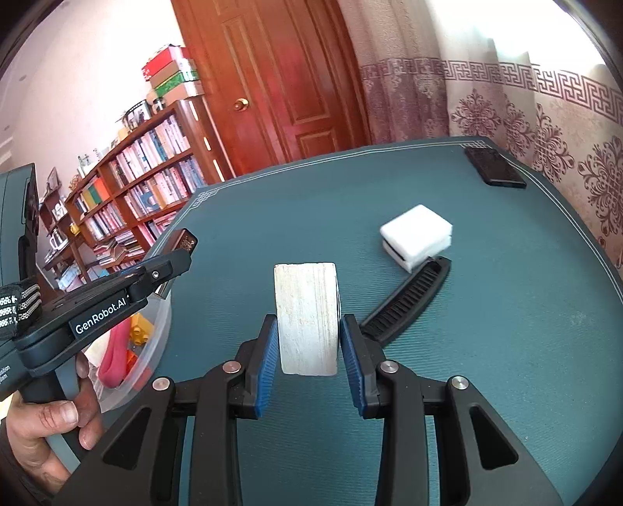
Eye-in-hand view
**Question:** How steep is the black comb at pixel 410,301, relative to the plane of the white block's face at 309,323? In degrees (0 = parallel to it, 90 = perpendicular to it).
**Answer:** 23 degrees.

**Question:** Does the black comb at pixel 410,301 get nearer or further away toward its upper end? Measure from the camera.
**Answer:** Further away.

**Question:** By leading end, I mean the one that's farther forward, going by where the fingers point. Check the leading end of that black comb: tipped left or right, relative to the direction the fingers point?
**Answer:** Right.

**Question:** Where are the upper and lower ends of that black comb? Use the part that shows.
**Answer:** 446,257 and 370,342

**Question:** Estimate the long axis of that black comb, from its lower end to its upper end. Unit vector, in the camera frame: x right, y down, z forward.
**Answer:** (0.76, -0.57, 0.31)

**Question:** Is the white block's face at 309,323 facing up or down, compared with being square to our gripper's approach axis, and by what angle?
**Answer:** Up by 14 degrees.

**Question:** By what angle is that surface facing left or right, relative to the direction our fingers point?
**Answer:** Left by 9 degrees.

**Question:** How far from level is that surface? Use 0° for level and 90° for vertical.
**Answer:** 48 degrees.

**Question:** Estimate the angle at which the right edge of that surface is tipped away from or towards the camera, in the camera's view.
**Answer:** Towards by 8 degrees.

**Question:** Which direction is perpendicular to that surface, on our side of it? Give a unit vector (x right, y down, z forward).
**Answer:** (-0.12, -0.02, -0.99)

